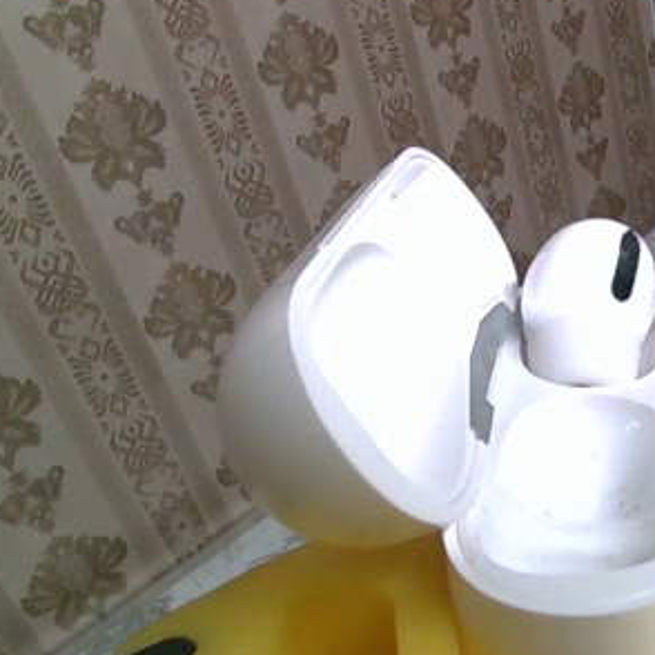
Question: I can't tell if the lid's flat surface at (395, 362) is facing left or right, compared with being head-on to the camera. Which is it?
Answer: Right.

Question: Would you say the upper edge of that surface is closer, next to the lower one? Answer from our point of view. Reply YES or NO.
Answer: NO

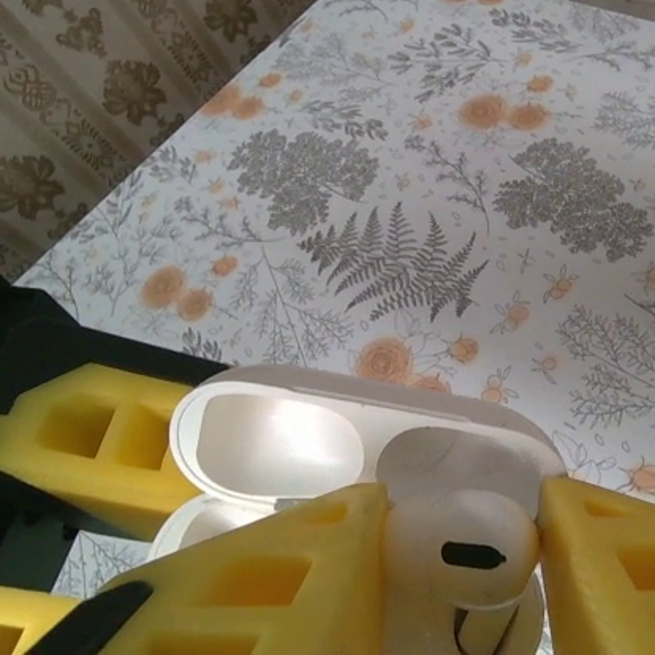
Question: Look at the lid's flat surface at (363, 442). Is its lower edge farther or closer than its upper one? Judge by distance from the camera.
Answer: Farther.

